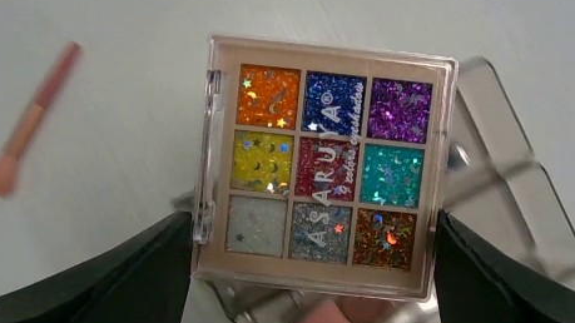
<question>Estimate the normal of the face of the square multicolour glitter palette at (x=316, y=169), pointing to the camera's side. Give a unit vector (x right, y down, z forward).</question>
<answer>x=-0.01, y=0.07, z=-1.00</answer>
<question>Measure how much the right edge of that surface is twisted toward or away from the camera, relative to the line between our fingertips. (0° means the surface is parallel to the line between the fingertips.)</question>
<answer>Away by 5°</answer>
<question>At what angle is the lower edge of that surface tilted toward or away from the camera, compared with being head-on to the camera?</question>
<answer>Away by 5°</answer>
